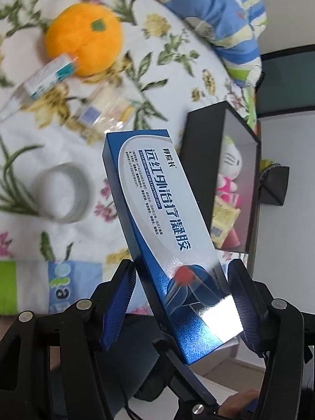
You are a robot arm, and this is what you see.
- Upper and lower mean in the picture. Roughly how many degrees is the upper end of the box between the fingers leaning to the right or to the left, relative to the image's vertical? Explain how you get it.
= Ends: upper 132,124; lower 212,355
Result: left by 19°
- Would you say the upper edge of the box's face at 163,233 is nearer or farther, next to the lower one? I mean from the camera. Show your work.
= Normal (right, down, forward): [0.23, -0.31, -0.92]
Result: farther
